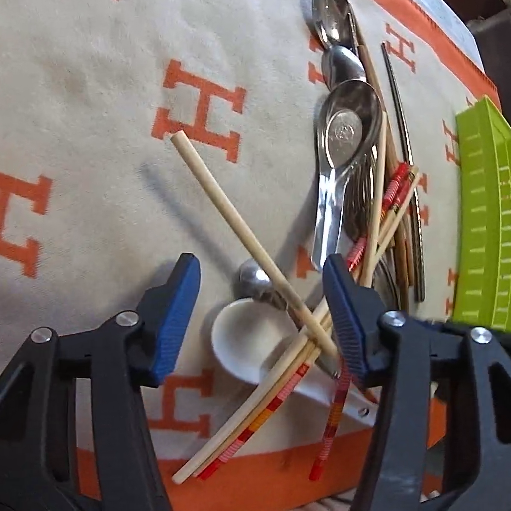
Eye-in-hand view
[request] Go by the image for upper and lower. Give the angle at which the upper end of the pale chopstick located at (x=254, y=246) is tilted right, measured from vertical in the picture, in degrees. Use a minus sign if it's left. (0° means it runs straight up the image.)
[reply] -36
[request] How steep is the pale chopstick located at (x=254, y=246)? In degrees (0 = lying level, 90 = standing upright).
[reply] 3°
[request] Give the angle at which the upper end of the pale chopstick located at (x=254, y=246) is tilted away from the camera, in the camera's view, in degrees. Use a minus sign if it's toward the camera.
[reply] -17
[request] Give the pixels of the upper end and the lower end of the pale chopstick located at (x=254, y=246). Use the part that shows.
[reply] (x=176, y=132) and (x=336, y=356)
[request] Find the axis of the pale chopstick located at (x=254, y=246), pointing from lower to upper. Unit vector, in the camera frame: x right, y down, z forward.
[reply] [-0.56, -0.79, -0.26]
